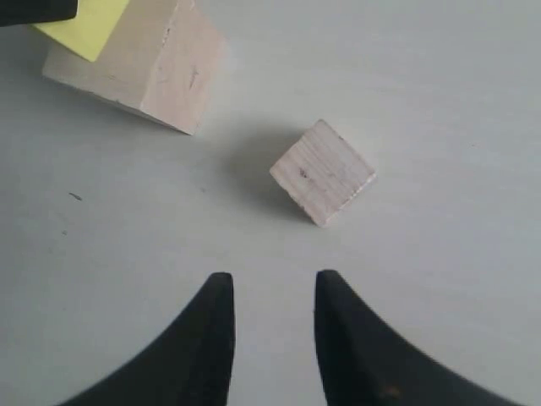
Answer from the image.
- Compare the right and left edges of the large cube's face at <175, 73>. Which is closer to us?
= Left
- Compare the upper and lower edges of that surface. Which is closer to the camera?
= Upper
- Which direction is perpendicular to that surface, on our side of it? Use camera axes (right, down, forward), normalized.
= (0.91, 0.35, -0.23)
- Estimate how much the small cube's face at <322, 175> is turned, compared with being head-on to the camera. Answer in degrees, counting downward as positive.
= -7
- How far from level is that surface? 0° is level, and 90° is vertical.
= 1°
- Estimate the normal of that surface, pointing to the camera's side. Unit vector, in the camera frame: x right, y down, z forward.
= (-0.25, -0.06, -0.97)
